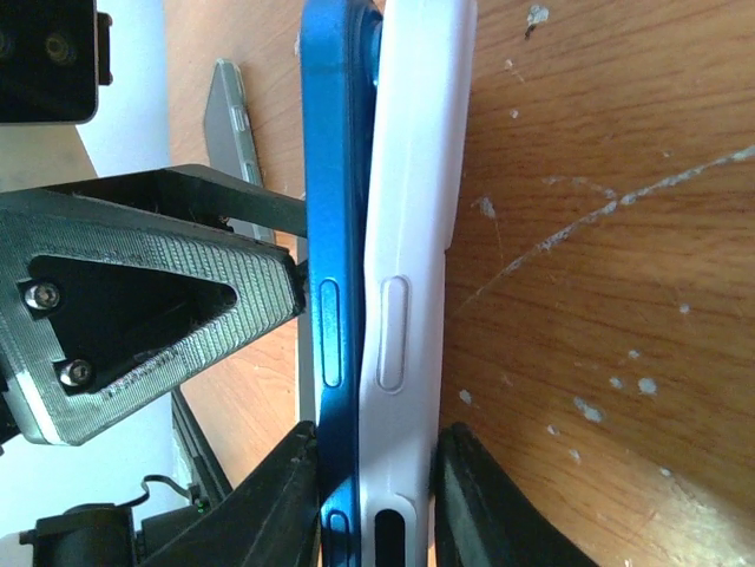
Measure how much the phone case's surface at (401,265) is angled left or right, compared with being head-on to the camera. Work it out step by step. Normal (right, down, forward): x=-0.21, y=0.14, z=-0.97
Result: 9° left
